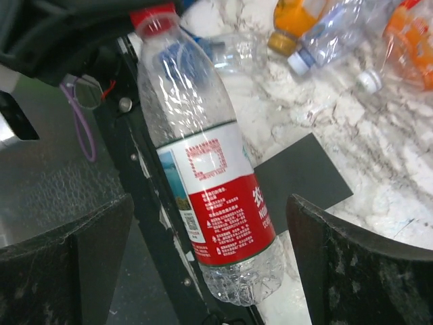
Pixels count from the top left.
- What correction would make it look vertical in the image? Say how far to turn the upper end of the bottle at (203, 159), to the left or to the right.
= Turn it to the right by 19 degrees.
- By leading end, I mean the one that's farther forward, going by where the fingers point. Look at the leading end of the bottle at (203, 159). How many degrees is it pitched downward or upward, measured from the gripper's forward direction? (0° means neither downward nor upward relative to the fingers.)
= Upward by 42 degrees.
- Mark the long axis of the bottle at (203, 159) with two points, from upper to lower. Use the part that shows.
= (150, 7) and (254, 304)
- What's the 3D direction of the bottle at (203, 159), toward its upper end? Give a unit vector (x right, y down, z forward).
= x=-0.33, y=-0.94, z=-0.01
